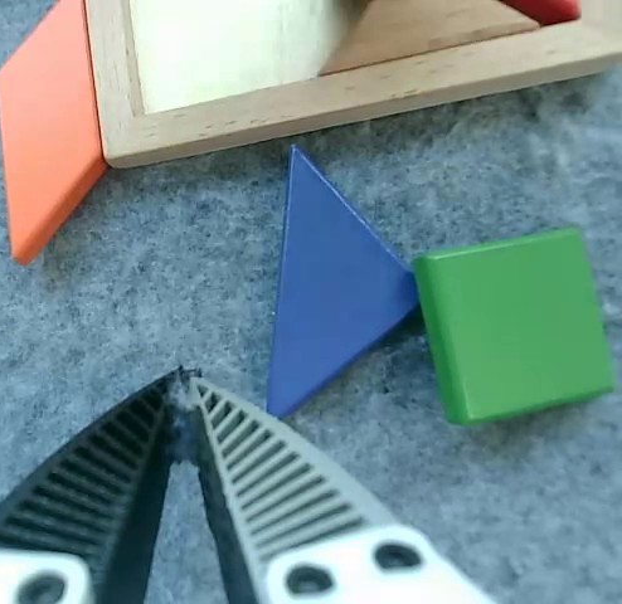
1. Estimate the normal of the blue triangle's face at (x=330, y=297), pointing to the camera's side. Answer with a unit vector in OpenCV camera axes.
(-0.07, -0.11, -0.99)
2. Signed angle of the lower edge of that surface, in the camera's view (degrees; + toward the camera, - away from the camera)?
7
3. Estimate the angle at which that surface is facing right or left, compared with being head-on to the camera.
2 deg left.
